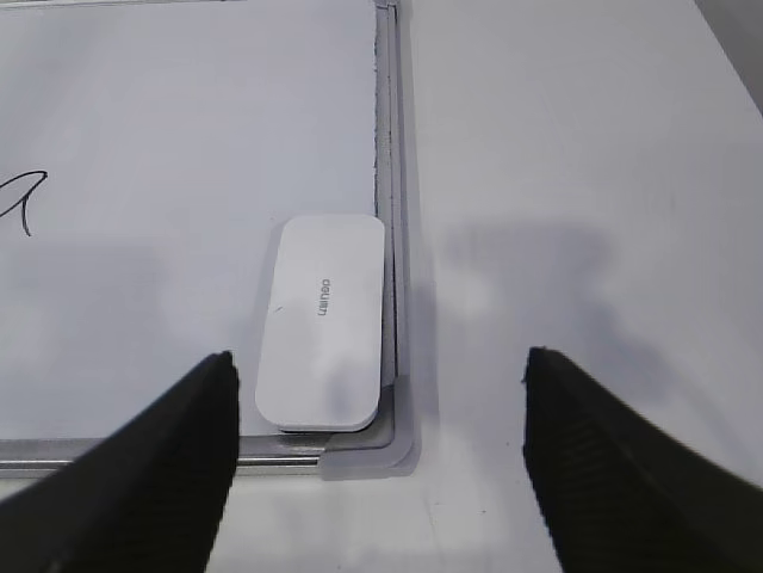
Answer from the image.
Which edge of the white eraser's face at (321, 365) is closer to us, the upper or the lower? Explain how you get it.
Normal (right, down, forward): [-0.08, -0.57, -0.82]
Result: the lower edge
